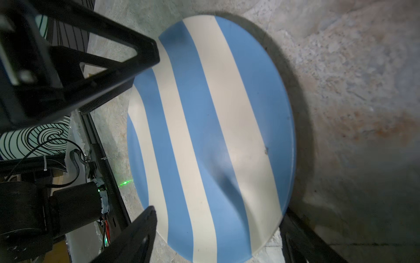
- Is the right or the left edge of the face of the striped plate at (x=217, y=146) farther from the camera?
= left
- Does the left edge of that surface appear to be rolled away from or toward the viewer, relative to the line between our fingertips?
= away
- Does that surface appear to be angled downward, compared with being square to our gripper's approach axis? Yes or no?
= no
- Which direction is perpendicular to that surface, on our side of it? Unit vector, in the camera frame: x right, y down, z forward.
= [-0.62, 0.06, -0.78]
